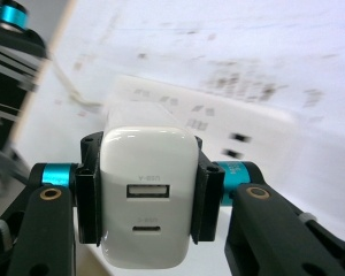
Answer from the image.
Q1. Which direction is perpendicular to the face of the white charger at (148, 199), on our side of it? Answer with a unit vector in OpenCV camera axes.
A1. (0.20, 0.25, -0.95)

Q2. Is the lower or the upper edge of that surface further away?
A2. the lower edge

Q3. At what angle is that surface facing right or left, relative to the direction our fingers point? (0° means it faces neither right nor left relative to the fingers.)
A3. 2 deg left

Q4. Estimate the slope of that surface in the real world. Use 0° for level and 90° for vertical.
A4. 54 deg

